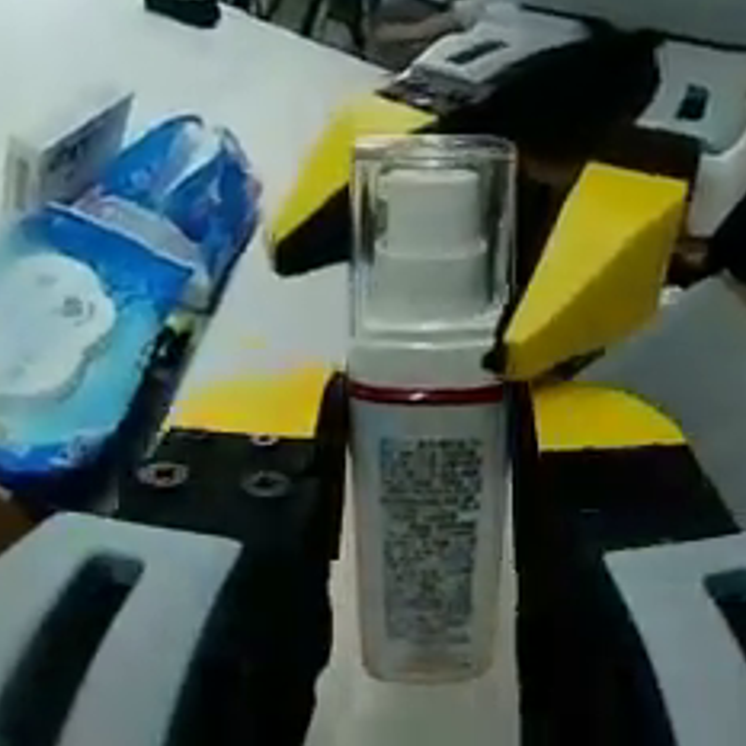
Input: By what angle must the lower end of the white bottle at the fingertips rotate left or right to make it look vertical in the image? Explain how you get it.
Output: Ends: lower column 431, row 681; upper column 432, row 139
Result: 0 deg
